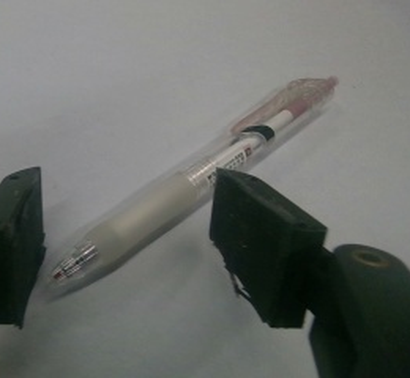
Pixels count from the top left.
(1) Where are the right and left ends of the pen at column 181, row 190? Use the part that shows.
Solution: column 331, row 74 and column 55, row 287
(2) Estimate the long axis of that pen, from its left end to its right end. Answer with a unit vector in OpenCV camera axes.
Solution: (0.62, -0.52, 0.59)
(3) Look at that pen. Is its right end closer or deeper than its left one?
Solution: deeper
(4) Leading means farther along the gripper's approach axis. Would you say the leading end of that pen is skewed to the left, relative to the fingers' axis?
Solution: no
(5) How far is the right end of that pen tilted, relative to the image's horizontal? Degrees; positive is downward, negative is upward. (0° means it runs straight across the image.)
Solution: -38
